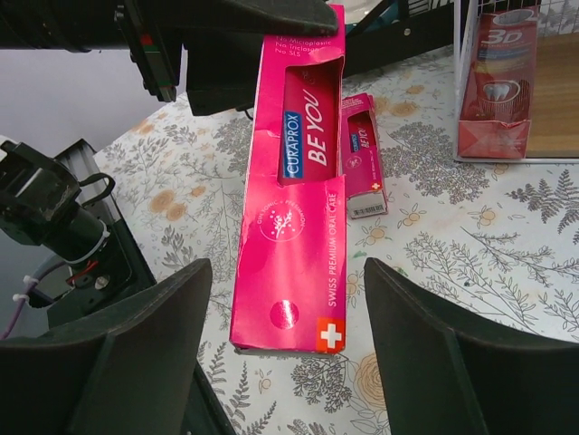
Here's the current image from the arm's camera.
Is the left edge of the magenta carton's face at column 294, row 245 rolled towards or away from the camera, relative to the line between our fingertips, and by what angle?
away by 1 degree
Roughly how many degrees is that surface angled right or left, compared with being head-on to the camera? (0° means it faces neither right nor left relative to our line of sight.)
0 degrees
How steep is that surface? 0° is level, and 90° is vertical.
24 degrees
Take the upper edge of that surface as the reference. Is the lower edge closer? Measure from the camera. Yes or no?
yes
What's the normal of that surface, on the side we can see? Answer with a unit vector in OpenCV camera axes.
(-0.02, -0.42, -0.91)
